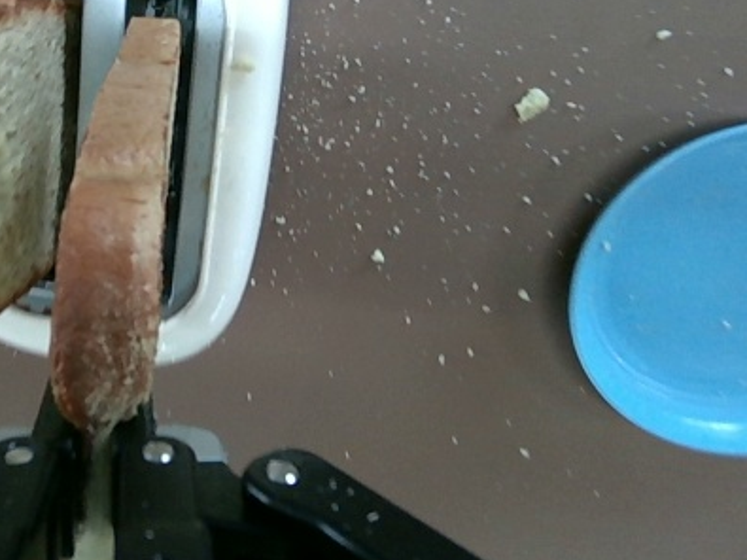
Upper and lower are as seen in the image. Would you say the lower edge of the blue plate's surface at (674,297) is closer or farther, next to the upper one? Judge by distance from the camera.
Farther.
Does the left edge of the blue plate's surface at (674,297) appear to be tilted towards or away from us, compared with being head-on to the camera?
Towards.
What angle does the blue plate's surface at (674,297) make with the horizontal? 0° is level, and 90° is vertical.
2°.
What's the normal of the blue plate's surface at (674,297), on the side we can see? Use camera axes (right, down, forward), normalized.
(0.19, 0.44, -0.88)
